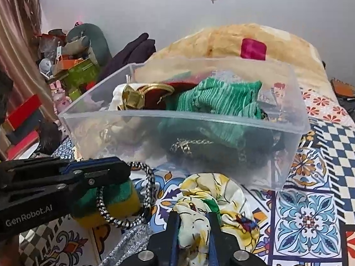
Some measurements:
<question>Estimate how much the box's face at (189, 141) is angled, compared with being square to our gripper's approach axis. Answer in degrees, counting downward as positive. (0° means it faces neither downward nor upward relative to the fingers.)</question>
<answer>39</answer>
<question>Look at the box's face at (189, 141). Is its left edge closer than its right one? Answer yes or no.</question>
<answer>no</answer>
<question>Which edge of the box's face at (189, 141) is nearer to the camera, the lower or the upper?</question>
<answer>upper</answer>
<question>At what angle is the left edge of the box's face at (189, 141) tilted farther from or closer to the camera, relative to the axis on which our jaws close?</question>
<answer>19° farther</answer>
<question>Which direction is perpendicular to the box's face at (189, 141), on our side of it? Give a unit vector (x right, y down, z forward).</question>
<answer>x=-0.37, y=0.64, z=-0.67</answer>
